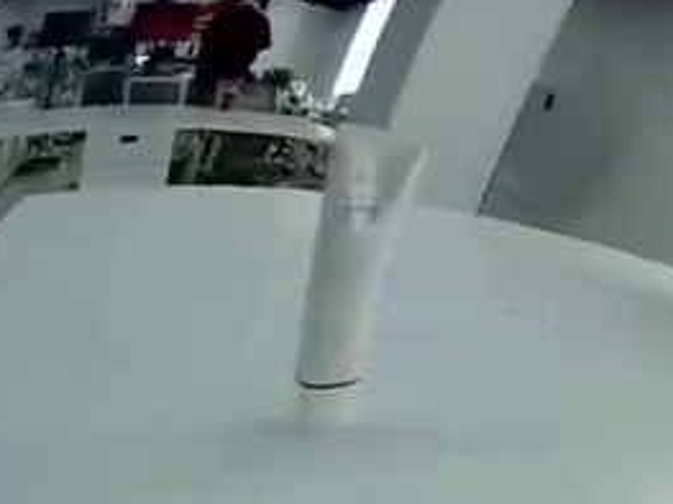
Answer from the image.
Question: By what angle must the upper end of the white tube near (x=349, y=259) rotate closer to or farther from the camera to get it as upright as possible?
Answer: turn it 2° closer to the camera

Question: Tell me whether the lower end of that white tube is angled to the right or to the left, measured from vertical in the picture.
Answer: left

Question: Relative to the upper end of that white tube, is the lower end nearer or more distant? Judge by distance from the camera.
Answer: more distant

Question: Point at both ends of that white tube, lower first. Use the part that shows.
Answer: (x=326, y=392) and (x=383, y=129)

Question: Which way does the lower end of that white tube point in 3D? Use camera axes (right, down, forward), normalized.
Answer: [-0.16, 0.96, 0.24]

